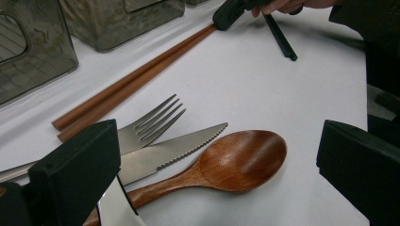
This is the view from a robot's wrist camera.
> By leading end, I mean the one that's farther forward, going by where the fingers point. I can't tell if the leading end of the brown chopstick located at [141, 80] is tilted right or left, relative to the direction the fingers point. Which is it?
right
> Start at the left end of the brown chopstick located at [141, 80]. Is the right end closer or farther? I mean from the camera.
farther
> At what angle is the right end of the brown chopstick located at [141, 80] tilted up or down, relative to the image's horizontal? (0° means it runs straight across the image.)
up by 37°
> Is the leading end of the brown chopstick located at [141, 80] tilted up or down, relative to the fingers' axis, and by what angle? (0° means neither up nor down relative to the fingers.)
up by 24°
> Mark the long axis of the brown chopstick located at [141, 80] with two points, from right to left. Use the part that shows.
[214, 26] and [61, 140]
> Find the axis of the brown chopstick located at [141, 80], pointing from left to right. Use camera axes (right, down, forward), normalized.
(0.48, -0.59, 0.65)
